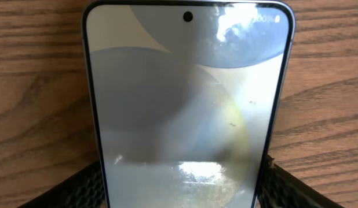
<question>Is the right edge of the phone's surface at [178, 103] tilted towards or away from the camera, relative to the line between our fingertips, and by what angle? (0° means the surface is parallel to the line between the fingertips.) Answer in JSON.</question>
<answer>{"direction": "none", "degrees": 0}</answer>
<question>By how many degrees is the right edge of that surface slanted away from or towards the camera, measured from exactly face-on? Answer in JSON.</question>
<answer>{"direction": "away", "degrees": 1}</answer>
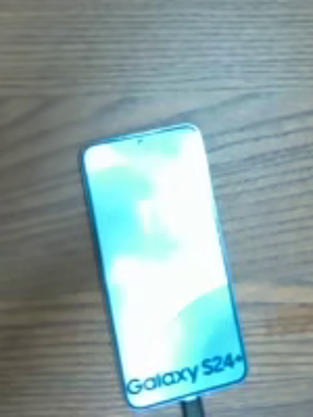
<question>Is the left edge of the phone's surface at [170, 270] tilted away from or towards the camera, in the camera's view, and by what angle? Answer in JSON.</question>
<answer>{"direction": "towards", "degrees": 5}</answer>
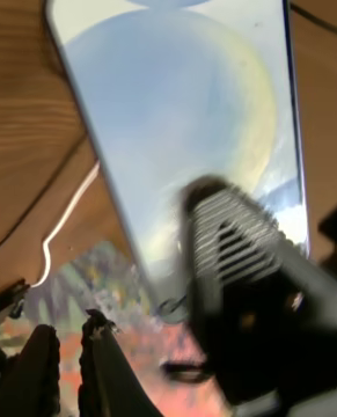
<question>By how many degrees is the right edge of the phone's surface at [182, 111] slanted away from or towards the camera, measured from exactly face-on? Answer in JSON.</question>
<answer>{"direction": "away", "degrees": 32}</answer>
